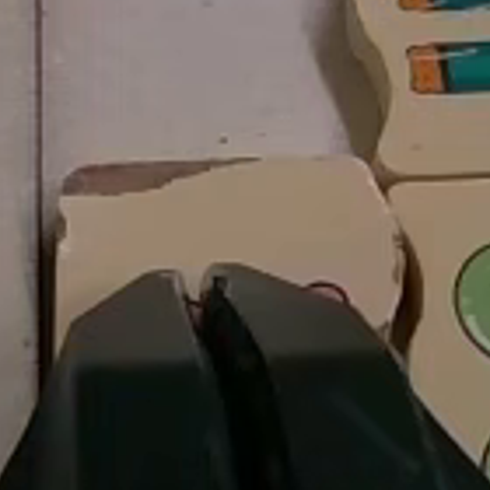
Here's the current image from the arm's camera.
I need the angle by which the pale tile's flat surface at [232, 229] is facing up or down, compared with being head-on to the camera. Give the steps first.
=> Normal (right, down, forward): x=0.06, y=-0.48, z=-0.87
Result: 30 degrees up
